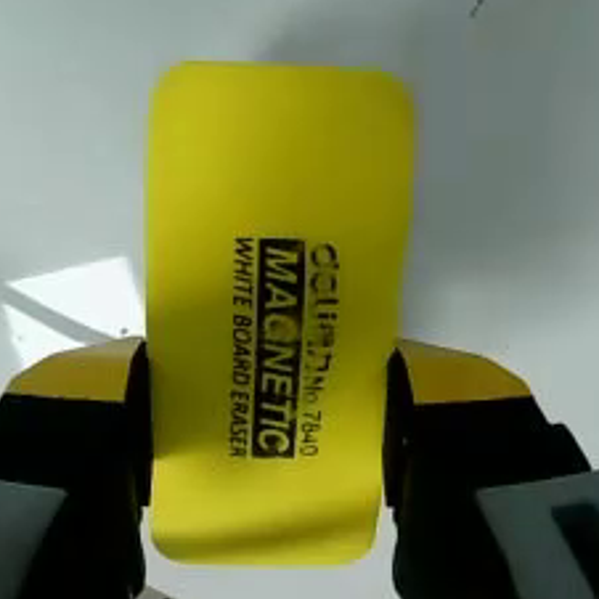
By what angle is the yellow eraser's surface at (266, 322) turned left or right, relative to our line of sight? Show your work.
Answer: Normal (right, down, forward): (0.09, 0.26, -0.96)
Result: 2 degrees right
